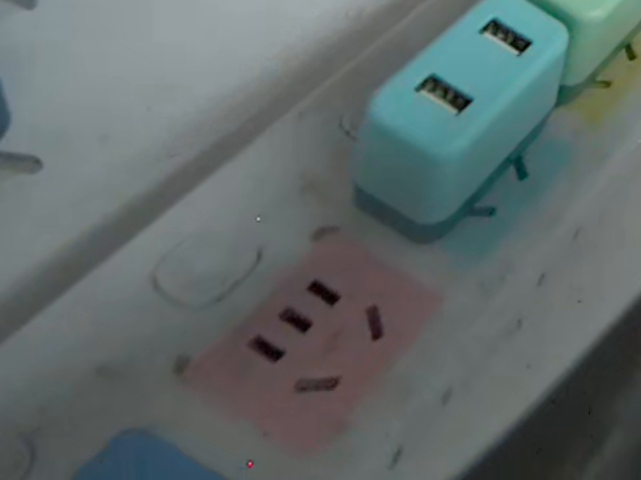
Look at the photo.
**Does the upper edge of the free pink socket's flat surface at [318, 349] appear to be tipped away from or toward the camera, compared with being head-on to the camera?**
Away from the camera

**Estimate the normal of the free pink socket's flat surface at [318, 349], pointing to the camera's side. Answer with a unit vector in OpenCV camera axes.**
(-0.03, -0.41, -0.91)

